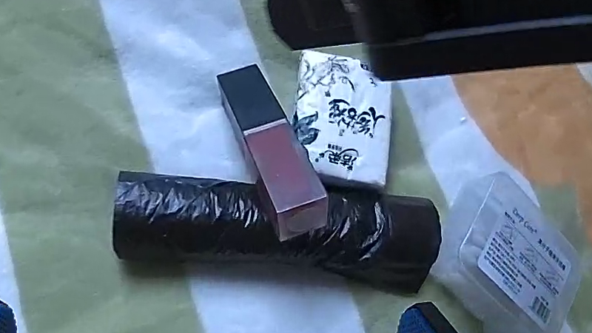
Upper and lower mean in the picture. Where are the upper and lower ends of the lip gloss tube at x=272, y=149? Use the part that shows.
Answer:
x=235, y=67 and x=308, y=232
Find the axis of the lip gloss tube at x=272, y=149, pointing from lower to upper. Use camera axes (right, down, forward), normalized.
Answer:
[-0.35, -0.76, 0.55]
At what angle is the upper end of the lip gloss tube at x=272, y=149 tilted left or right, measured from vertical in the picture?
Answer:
24° left
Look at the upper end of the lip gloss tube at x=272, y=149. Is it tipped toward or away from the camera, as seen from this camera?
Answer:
away
